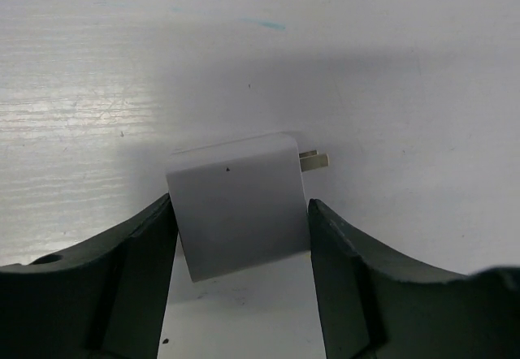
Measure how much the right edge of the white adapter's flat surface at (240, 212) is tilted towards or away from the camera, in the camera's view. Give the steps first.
Normal (right, down, forward): (0.18, 0.17, -0.97)
Result: away by 7°

